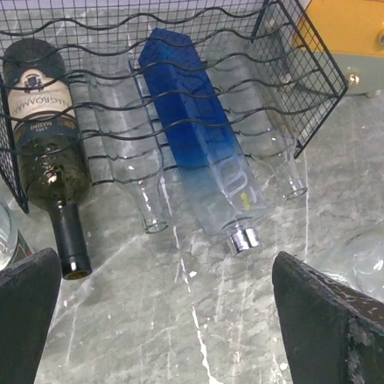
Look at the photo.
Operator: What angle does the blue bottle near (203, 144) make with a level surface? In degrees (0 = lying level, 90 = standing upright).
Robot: 0 degrees.
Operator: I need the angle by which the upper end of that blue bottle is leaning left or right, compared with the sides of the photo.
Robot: Left by 22 degrees.
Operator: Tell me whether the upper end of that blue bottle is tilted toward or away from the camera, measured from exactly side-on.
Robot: Away from the camera.
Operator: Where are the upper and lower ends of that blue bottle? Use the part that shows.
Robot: (156, 29) and (246, 250)
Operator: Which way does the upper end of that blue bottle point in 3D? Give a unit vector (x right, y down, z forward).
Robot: [-0.32, -0.87, 0.38]
